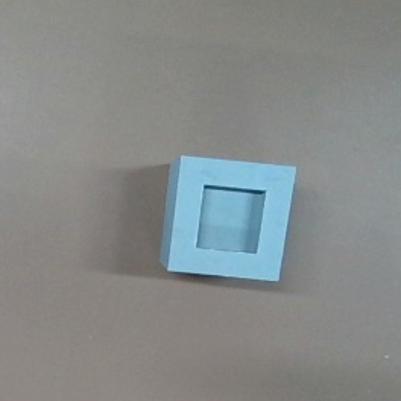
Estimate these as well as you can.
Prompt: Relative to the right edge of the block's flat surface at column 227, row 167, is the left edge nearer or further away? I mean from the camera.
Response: Nearer

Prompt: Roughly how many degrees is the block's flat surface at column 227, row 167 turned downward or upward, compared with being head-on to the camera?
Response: Up by 3°

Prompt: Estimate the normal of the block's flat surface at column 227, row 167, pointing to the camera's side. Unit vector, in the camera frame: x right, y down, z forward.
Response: x=0.16, y=0.00, z=-0.99

